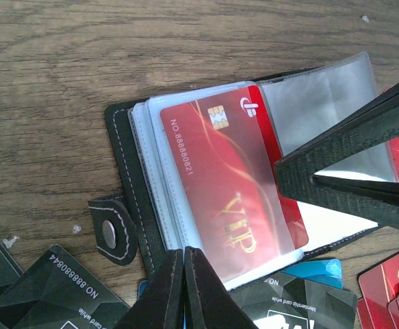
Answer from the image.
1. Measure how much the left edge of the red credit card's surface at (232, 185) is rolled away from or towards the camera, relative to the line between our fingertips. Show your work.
Normal (right, down, forward): [0.31, -0.10, -0.95]
Line between the fingertips: [1.00, -0.01, 0.06]
Result: 15° towards the camera
